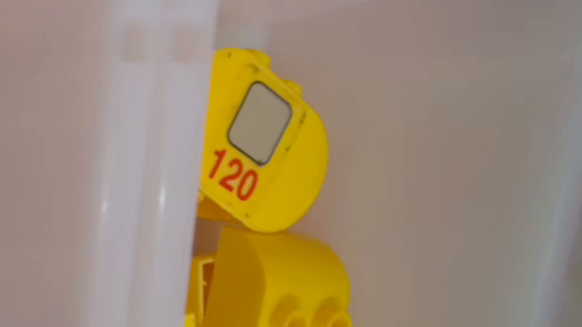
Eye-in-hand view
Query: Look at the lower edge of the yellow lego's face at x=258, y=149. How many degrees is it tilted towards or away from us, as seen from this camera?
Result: away by 7 deg
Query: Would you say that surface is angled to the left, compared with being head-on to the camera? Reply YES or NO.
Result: NO
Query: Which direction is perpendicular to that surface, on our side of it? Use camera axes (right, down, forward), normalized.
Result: [0.78, 0.10, -0.61]
